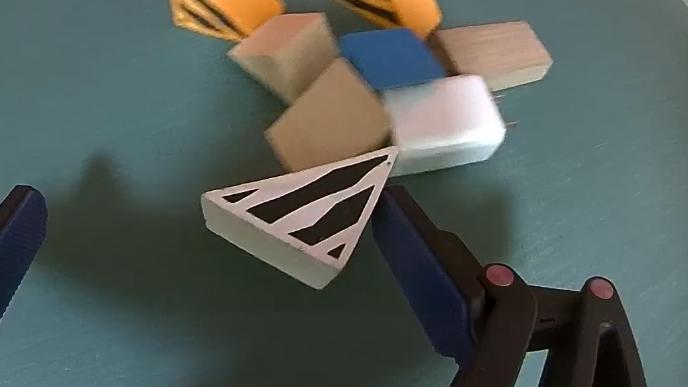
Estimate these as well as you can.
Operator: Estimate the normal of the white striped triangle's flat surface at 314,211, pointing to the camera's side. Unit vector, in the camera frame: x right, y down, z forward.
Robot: (0.16, -0.68, -0.71)
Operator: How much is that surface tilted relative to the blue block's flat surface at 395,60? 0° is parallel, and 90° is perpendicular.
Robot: 24 deg
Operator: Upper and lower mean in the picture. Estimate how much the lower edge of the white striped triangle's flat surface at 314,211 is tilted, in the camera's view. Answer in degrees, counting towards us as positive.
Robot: 41
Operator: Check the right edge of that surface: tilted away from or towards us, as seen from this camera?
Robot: away
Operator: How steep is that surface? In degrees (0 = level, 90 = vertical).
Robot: 20 deg
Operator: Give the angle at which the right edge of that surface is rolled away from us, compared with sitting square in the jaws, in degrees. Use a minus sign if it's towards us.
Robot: -3
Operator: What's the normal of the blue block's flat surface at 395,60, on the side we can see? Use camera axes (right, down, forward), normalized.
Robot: (0.24, -0.33, -0.91)
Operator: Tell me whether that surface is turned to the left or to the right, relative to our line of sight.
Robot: right
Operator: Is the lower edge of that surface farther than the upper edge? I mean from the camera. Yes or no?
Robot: no
